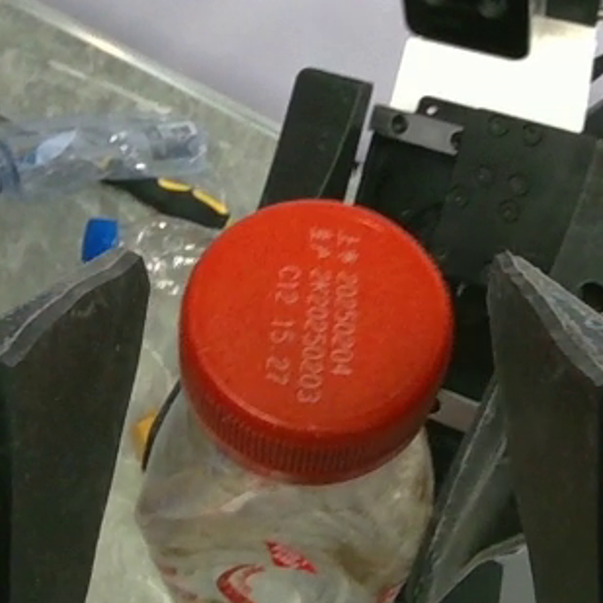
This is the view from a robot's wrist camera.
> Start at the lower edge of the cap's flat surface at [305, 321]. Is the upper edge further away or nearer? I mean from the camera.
Further away.
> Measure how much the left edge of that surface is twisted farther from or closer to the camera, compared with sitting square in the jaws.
Closer by 4 degrees.
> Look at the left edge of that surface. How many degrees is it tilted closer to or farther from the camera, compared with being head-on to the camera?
Closer by 2 degrees.
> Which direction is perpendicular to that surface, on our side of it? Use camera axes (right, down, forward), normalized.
x=0.03, y=-0.41, z=-0.91
